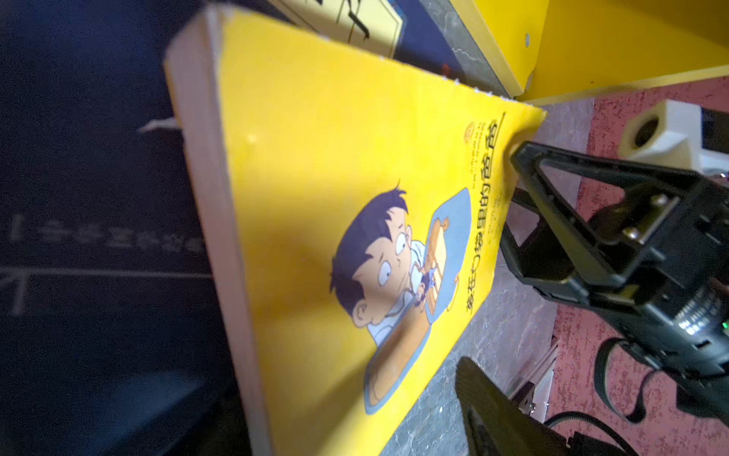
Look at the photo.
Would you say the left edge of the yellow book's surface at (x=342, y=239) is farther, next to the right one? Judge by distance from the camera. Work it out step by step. Normal (right, down, forward): (0.73, 0.24, -0.64)
Result: no
